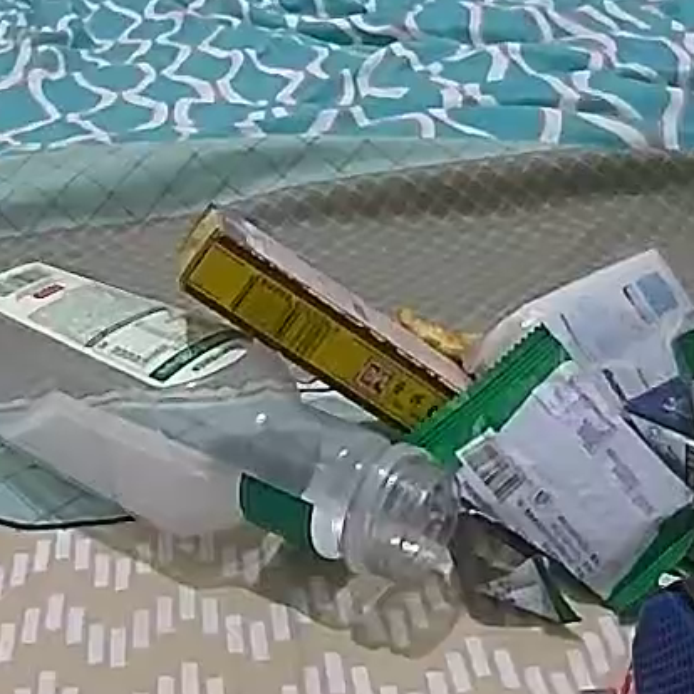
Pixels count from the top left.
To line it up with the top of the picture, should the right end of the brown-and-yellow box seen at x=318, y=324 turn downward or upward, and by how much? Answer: Turn it upward by 35 degrees.
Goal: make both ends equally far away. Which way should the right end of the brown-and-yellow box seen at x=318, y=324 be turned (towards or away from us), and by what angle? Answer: Turn it towards us by 14 degrees.
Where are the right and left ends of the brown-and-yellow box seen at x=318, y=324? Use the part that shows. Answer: x=445, y=414 and x=190, y=234
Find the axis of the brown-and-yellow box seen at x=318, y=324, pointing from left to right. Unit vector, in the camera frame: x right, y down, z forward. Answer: (0.79, 0.55, 0.27)
